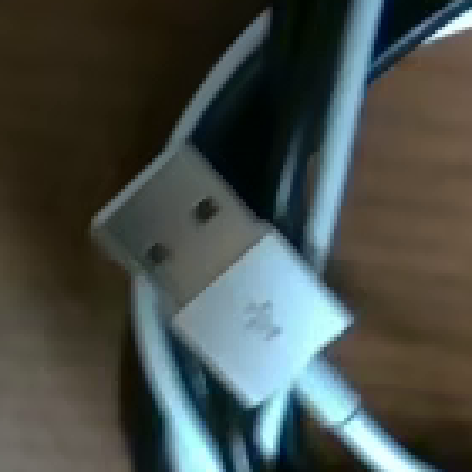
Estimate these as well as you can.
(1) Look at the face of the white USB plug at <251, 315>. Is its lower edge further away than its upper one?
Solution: Yes.
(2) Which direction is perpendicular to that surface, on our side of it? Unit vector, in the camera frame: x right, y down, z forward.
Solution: (0.27, 0.14, -0.95)
